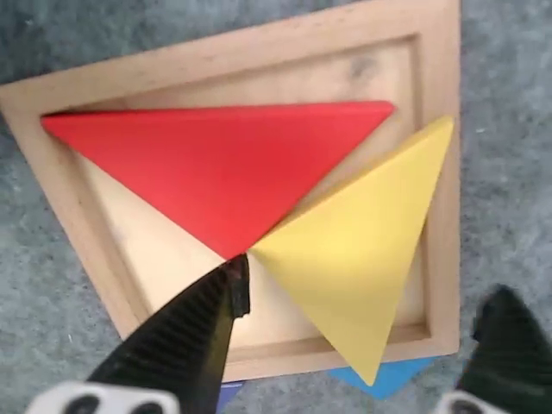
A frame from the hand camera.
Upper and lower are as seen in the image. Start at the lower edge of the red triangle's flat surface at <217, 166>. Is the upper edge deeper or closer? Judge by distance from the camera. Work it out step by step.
Normal (right, down, forward): [0.01, 0.46, -0.89]
Result: Closer.
